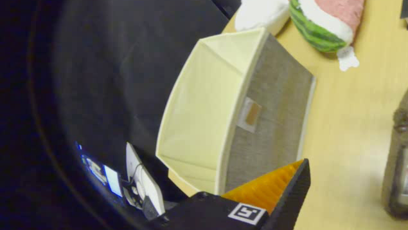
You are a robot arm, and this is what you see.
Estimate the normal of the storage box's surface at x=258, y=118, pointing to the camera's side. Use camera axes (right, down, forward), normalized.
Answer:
[0.50, 0.12, -0.85]
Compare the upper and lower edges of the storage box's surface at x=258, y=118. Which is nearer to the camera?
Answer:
Upper.
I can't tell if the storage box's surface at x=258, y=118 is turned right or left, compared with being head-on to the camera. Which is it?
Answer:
Right.
